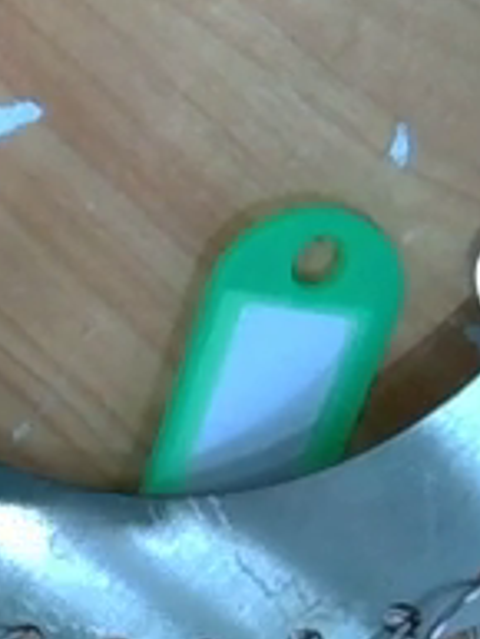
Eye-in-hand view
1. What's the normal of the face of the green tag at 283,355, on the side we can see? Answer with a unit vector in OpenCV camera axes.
x=0.14, y=0.39, z=-0.91
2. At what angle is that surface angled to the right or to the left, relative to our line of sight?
right by 10 deg
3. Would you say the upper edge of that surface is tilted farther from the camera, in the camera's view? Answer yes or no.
no
